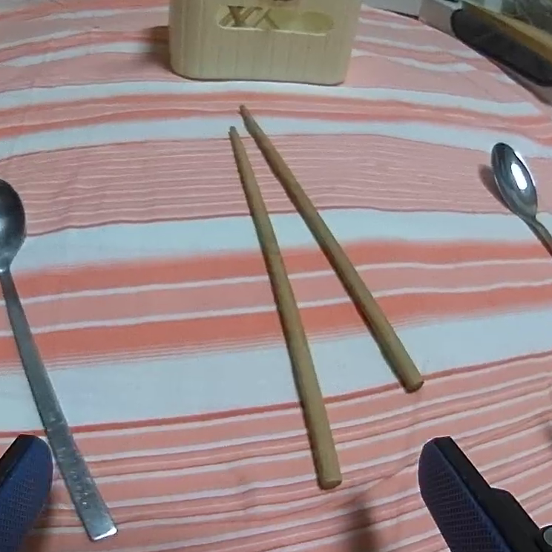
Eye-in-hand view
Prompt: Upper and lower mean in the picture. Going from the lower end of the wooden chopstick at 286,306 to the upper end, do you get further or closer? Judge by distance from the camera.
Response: further

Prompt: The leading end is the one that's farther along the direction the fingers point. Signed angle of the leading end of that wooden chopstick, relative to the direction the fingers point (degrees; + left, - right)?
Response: 9

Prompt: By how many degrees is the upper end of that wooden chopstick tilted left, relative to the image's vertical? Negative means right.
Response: 16

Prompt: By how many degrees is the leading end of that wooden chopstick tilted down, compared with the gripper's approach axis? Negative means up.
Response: -35

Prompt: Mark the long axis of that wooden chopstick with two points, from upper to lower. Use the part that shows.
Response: 232,126 and 333,488

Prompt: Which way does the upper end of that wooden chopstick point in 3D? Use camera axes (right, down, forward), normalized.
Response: x=-0.20, y=-0.71, z=0.68

